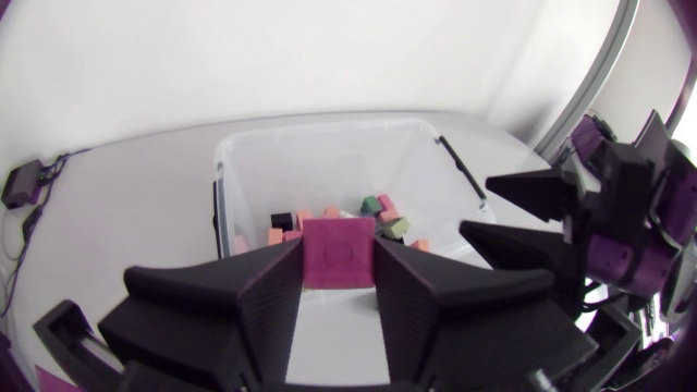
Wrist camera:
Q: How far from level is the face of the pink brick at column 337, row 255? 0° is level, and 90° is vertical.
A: 34°
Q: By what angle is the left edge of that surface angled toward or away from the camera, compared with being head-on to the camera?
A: 2° away
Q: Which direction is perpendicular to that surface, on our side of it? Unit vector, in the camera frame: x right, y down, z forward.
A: [0.01, -0.06, -1.00]
